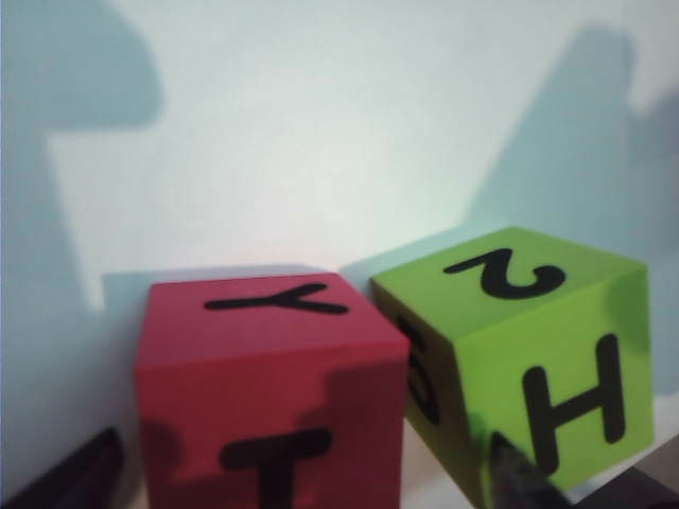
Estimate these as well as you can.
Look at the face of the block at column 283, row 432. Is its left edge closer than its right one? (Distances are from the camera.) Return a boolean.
true
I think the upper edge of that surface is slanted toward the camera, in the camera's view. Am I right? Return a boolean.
true
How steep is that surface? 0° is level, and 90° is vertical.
1°
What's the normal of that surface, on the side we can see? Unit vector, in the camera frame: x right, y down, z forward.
[0.28, 0.21, -0.94]
